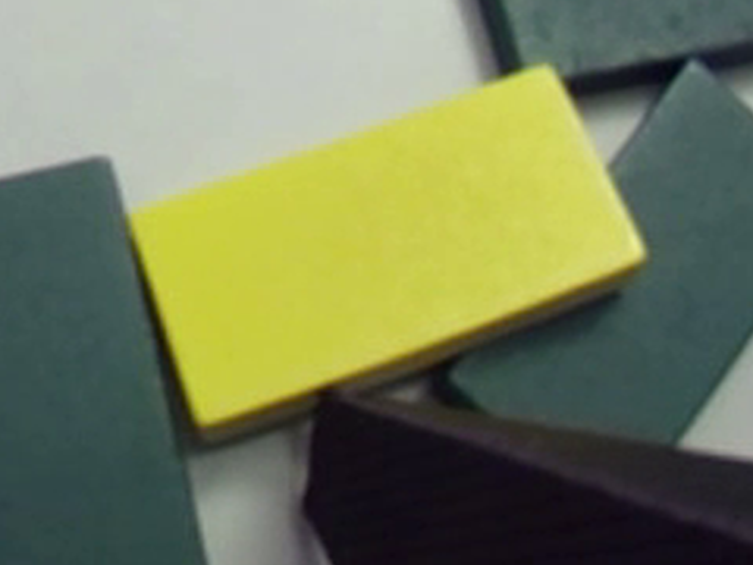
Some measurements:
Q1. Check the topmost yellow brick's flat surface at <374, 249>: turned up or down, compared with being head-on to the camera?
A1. up

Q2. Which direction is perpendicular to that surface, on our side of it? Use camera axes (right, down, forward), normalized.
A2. [0.09, -0.27, -0.96]

